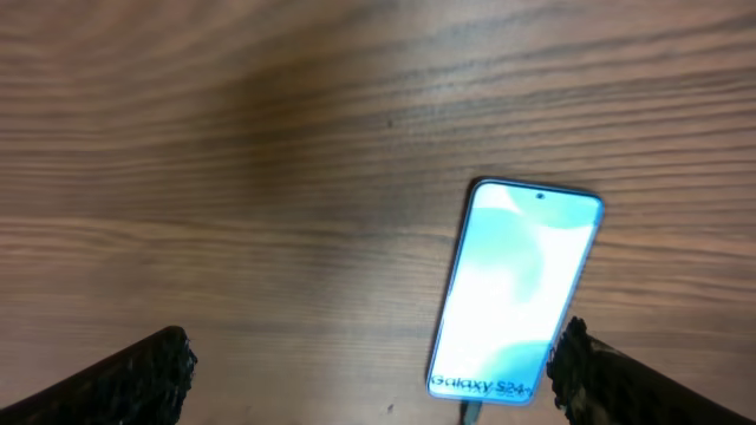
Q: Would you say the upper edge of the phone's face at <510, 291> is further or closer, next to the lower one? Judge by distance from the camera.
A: closer
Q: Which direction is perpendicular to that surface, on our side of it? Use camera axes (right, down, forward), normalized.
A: (-0.03, 0.37, -0.93)
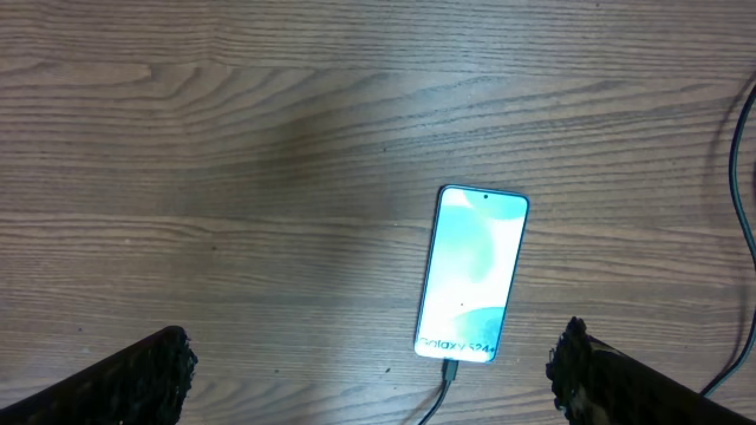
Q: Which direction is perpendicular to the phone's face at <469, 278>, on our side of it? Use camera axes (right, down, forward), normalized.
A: (-0.02, 0.23, -0.97)
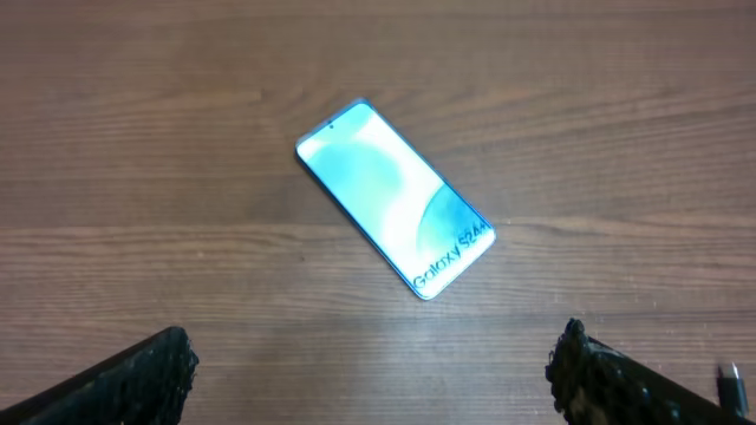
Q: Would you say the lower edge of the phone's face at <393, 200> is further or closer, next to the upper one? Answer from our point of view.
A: closer
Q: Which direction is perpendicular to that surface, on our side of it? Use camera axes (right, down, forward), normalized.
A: (0.01, -0.34, -0.94)
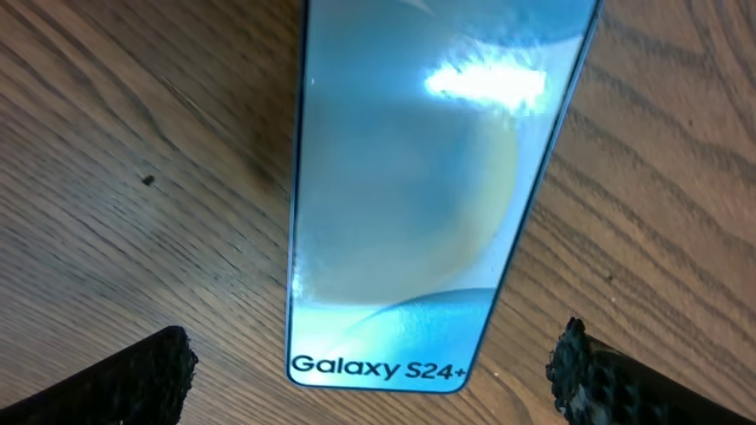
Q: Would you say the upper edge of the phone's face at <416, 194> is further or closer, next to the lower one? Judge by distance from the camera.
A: closer
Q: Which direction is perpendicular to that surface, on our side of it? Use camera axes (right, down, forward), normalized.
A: (0.05, 0.45, -0.89)
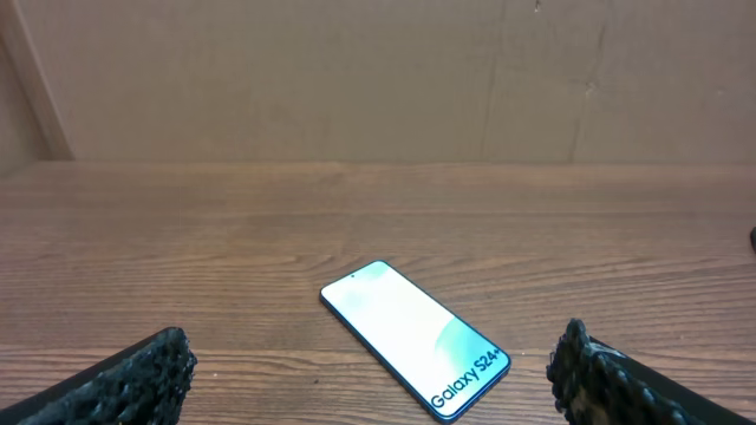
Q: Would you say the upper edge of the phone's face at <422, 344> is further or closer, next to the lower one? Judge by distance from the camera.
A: further
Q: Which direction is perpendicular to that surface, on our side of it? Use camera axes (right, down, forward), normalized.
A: (-0.01, -0.86, -0.52)
